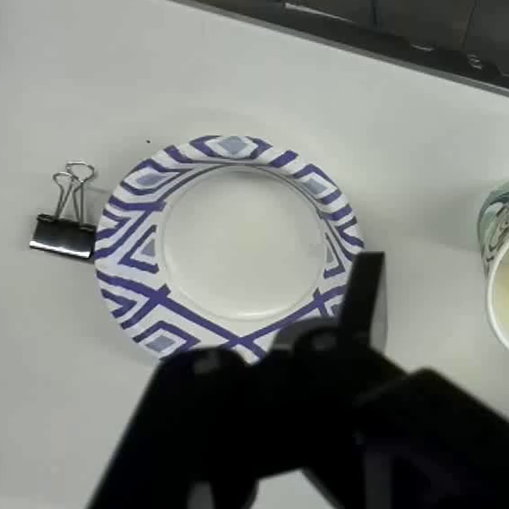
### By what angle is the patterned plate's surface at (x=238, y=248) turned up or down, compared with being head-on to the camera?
21 deg down.

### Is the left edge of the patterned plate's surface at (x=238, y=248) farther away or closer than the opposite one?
Farther away.

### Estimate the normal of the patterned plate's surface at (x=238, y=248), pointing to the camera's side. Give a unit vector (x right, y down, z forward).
(-0.14, 0.36, -0.92)

